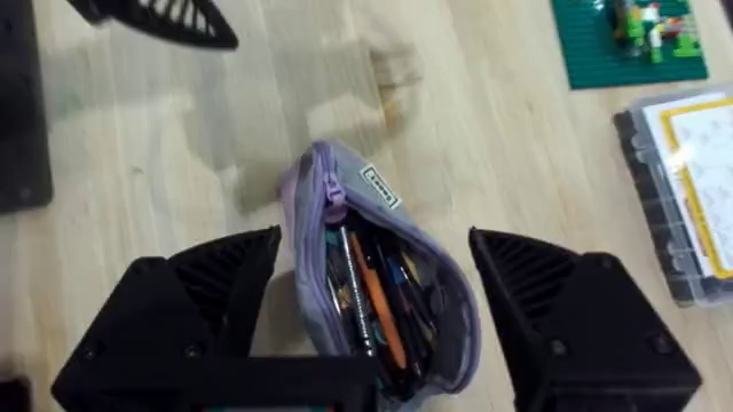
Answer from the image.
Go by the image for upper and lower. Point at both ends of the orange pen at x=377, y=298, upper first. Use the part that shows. x=351, y=233 and x=405, y=368
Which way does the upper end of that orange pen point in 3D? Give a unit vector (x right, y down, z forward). [-0.37, -0.93, -0.06]
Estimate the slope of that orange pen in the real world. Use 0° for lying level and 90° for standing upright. 10 degrees
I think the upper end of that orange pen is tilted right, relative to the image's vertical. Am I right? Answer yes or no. no
